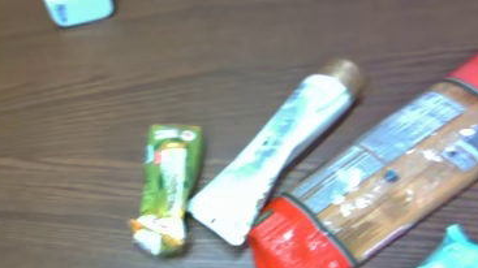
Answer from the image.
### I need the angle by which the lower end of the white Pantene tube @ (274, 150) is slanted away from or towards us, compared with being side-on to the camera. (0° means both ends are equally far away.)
16° towards

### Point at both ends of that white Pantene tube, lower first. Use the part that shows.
(204, 225) and (352, 63)

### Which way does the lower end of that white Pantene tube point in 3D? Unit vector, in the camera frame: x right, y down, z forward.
(-0.62, 0.74, -0.25)

